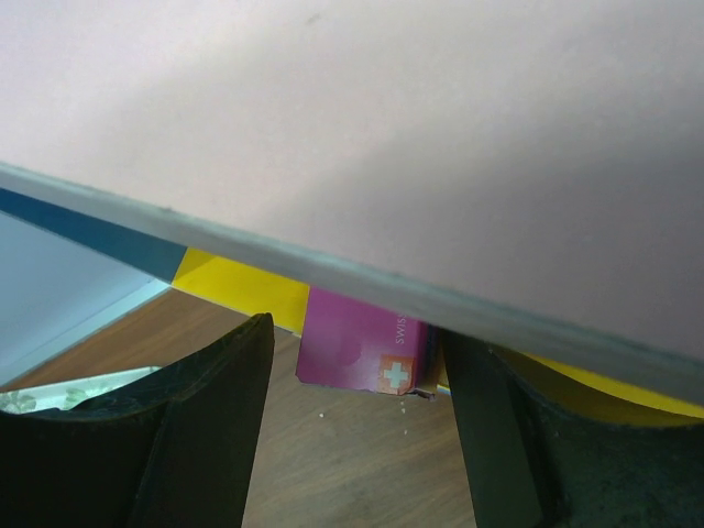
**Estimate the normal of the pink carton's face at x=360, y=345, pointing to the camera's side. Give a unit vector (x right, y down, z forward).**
(-0.32, -0.27, -0.91)

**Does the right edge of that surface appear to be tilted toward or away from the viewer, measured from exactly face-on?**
toward

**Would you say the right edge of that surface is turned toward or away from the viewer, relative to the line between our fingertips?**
toward

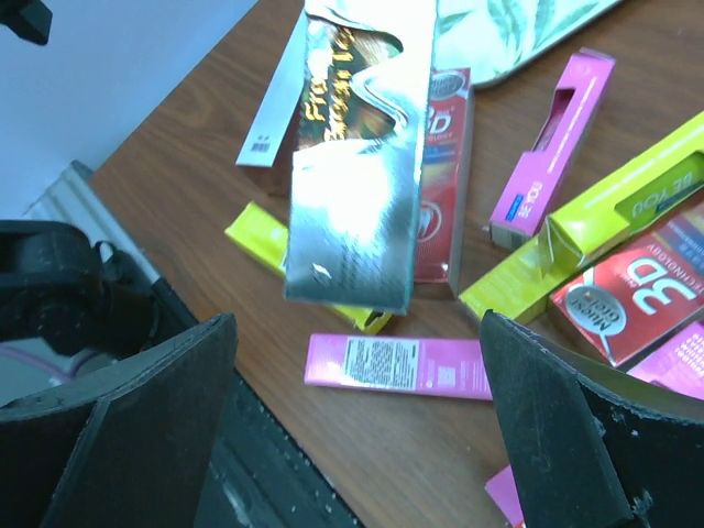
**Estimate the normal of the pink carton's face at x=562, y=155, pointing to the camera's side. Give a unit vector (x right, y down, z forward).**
(-0.37, -0.38, -0.85)

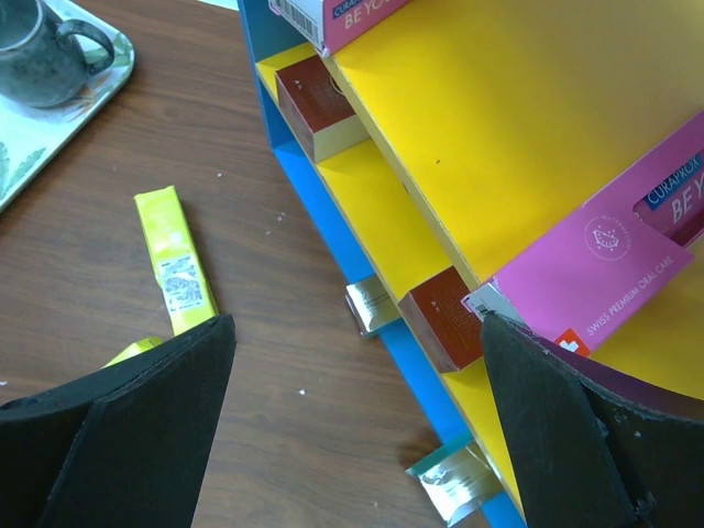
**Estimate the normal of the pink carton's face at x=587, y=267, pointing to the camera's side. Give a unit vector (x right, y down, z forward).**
(0.06, -0.34, -0.94)

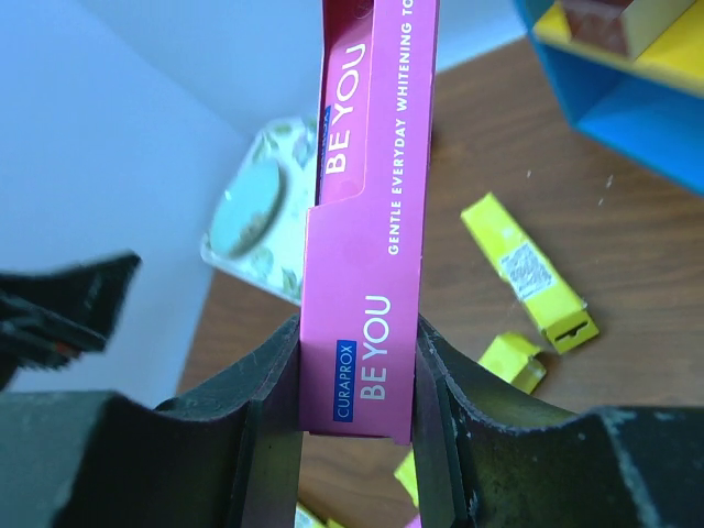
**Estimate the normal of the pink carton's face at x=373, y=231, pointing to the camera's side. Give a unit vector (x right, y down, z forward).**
(-0.09, -0.02, -1.00)

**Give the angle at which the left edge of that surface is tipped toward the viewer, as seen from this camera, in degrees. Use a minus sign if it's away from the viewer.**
-2

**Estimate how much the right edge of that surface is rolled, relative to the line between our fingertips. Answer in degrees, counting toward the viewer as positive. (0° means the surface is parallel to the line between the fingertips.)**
4

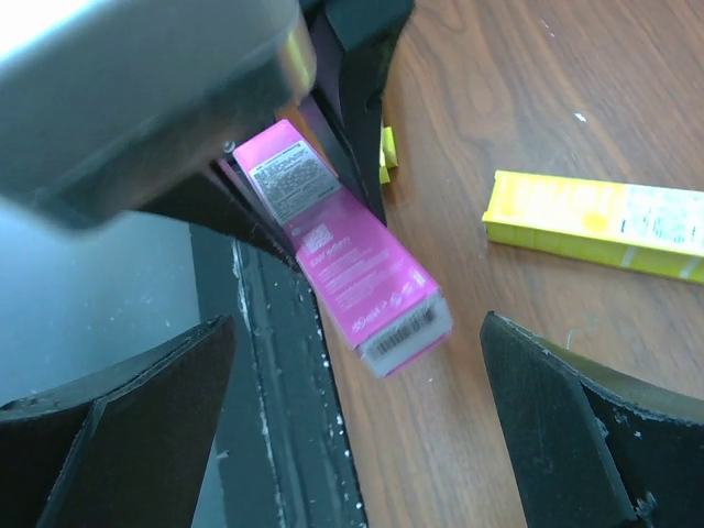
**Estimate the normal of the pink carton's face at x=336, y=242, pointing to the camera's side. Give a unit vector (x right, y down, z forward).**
(-0.35, -0.57, -0.74)

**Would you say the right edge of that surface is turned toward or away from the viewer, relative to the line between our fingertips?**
toward

